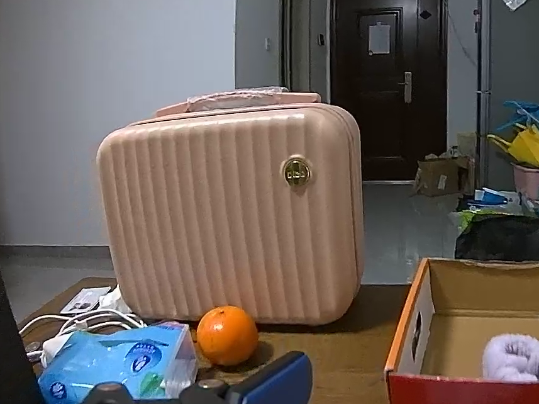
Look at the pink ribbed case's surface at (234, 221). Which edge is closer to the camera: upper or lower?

Upper.

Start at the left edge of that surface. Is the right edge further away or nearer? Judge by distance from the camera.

Nearer.

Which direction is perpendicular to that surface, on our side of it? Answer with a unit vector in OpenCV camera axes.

(-0.30, 0.24, -0.92)

